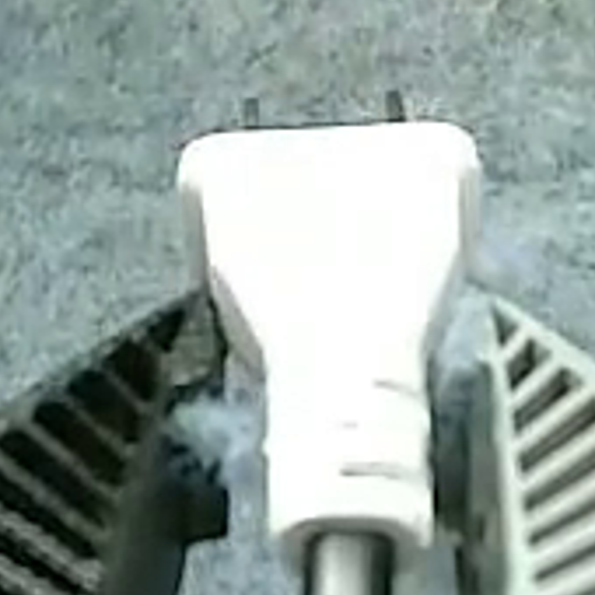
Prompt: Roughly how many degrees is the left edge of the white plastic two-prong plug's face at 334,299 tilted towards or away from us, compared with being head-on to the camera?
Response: Away by 6°.

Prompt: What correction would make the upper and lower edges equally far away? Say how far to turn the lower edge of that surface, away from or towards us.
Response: Turn it away from us by 33°.

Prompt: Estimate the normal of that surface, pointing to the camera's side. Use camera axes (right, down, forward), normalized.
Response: (-0.11, -0.54, -0.83)

